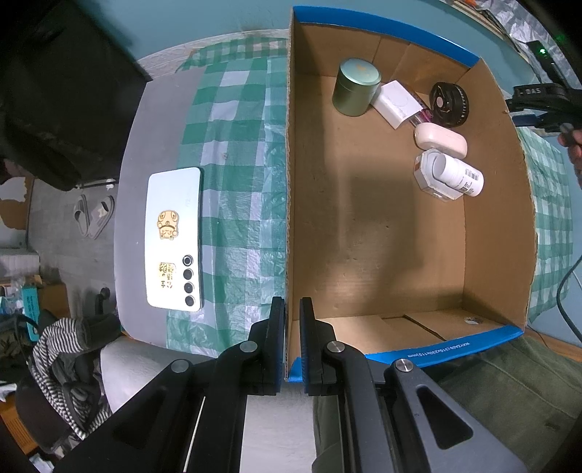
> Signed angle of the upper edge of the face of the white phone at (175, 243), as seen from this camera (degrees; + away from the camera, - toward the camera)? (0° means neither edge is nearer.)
1
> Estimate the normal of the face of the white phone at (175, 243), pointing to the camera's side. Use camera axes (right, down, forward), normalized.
x=-0.02, y=-0.05, z=-1.00
